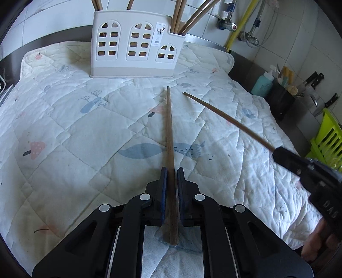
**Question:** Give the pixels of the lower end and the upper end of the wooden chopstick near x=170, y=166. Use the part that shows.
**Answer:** x=174, y=245 and x=168, y=86

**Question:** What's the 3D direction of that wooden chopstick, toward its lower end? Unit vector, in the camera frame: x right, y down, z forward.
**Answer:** [0.03, 0.77, -0.64]

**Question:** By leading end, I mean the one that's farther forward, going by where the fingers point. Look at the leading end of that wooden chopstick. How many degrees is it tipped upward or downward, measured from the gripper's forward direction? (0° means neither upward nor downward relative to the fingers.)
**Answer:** 35 degrees up

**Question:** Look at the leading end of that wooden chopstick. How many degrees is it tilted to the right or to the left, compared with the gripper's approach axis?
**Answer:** 2 degrees left

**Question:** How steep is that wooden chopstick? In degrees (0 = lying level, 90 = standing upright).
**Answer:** 1 degree

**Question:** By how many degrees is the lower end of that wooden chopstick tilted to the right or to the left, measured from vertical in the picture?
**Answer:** 2 degrees right

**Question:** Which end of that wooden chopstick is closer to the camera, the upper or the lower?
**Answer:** lower

